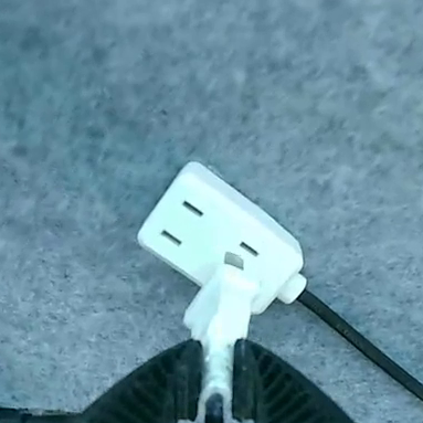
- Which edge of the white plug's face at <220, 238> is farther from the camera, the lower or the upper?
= lower
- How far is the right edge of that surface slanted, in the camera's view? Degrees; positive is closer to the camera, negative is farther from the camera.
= 7
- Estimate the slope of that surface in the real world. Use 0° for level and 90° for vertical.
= 1 degree
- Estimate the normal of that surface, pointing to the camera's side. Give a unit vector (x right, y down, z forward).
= [-0.13, 0.28, -0.95]
